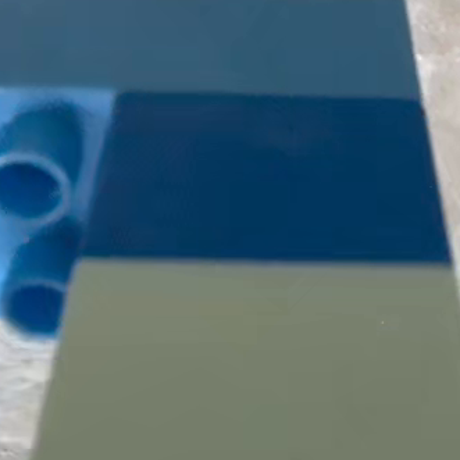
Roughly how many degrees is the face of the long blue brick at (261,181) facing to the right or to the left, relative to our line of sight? right by 4°
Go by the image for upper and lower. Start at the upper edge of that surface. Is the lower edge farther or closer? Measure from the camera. closer
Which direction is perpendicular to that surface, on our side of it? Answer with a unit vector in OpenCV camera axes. [0.03, -0.64, -0.77]
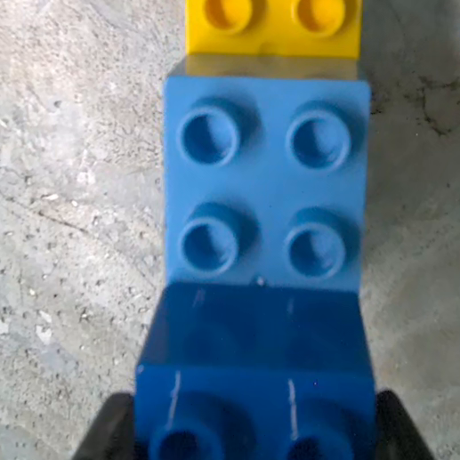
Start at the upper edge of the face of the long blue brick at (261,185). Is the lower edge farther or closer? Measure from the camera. farther
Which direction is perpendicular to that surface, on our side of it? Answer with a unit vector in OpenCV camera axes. [-0.06, 0.31, -0.95]
